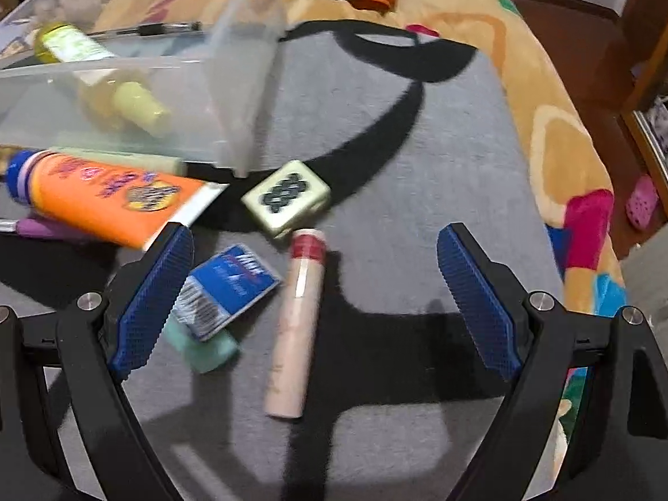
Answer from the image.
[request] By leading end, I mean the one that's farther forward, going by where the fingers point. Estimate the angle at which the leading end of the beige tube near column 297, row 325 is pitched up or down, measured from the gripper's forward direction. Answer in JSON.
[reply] {"direction": "up", "degrees": 36}
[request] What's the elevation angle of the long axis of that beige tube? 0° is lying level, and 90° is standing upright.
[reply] 0 deg
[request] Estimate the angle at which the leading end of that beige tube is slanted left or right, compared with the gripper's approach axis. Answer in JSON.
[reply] {"direction": "right", "degrees": 10}
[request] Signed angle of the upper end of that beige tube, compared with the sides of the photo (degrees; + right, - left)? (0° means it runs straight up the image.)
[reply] 10
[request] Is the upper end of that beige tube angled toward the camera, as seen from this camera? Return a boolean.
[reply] false
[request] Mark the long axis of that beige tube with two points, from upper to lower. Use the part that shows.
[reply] column 313, row 229 and column 281, row 419
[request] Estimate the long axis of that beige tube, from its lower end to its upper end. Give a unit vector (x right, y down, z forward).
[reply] (0.11, -0.93, 0.35)
